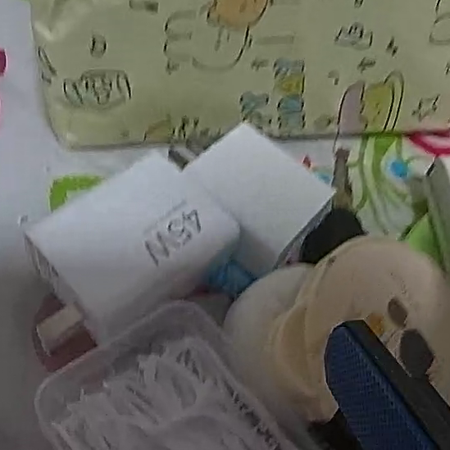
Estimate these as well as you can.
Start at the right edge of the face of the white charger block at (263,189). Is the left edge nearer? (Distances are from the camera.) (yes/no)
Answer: Yes
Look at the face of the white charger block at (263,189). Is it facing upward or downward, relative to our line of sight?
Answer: Up
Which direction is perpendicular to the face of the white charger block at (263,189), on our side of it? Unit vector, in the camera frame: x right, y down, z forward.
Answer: x=0.17, y=-0.52, z=-0.84
